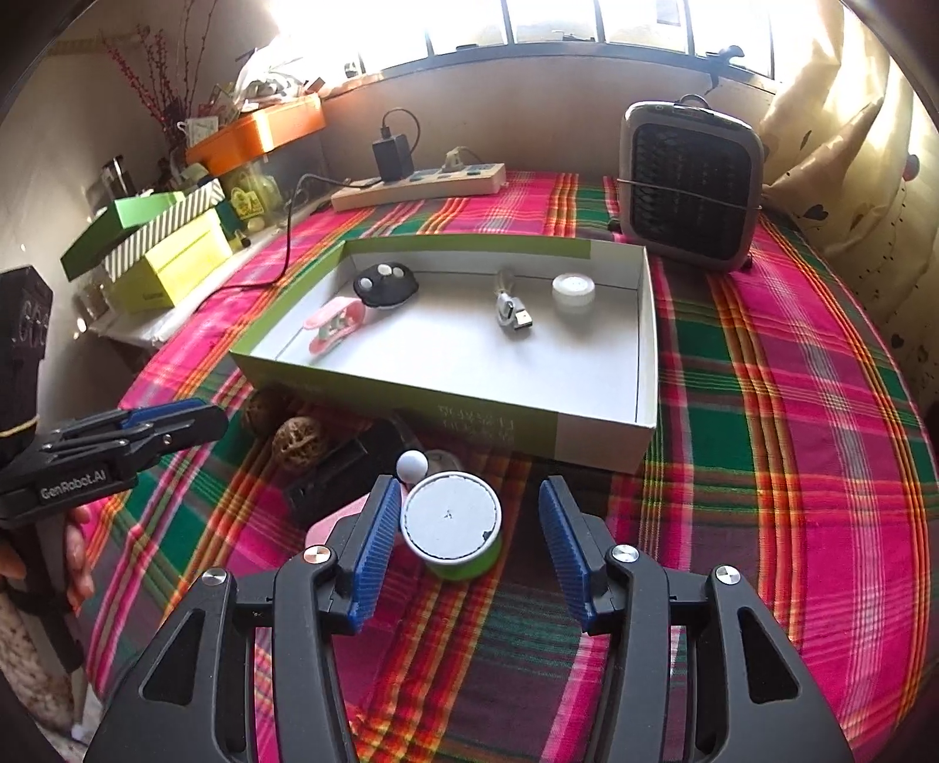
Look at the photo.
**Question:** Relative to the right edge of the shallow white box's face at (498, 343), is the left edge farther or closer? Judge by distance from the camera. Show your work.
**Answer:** Normal (right, down, forward): x=-0.15, y=-0.66, z=-0.73
Result: farther

